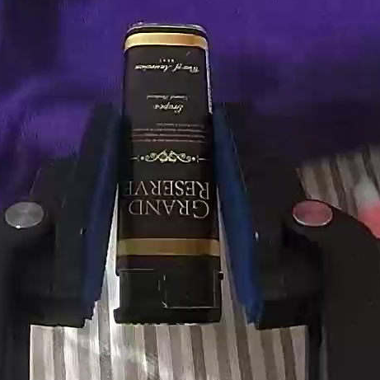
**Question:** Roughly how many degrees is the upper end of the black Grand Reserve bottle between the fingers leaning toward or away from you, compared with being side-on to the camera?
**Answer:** 13 degrees away from me

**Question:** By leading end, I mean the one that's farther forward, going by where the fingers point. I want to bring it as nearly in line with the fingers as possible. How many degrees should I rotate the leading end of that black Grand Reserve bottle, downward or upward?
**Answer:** turn it 41 degrees downward

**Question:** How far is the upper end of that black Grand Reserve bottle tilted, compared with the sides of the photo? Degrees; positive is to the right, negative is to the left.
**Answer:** 1

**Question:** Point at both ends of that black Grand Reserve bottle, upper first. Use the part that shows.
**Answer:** column 171, row 25 and column 166, row 325

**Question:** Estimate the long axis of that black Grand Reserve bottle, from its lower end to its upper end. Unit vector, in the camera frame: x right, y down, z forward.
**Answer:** (0.00, -0.98, 0.18)

